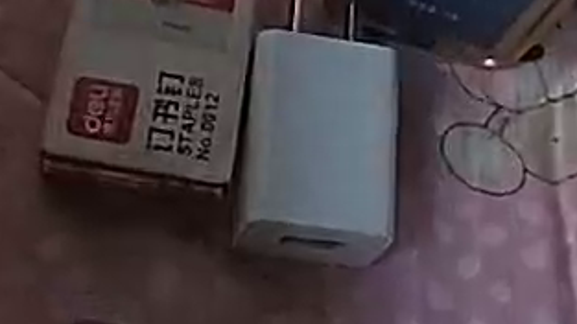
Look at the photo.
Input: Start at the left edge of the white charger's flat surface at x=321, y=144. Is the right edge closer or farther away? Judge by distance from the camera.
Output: farther away
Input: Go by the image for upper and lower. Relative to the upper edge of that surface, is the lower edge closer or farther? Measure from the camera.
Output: closer
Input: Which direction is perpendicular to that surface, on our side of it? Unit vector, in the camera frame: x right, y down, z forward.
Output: (0.15, -0.36, -0.92)
